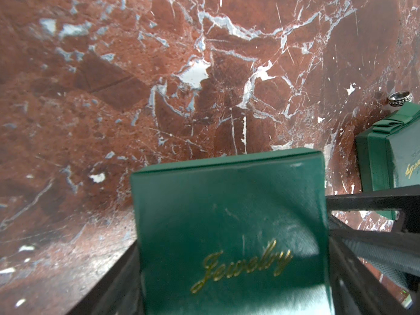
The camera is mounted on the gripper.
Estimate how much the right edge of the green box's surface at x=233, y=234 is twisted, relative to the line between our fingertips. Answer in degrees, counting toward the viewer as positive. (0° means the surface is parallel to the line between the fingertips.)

-6

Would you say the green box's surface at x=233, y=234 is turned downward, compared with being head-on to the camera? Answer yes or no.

yes

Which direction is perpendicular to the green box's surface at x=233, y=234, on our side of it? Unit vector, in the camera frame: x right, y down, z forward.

[-0.07, 0.12, -0.99]

